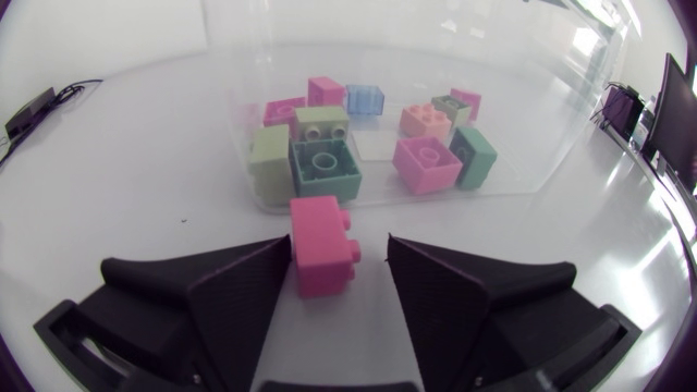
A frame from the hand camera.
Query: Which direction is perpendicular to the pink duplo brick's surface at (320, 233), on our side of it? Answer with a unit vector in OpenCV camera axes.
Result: x=0.13, y=-0.64, z=-0.76
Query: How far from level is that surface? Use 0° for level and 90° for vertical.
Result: 5°
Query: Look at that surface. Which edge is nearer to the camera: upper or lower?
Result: the lower edge
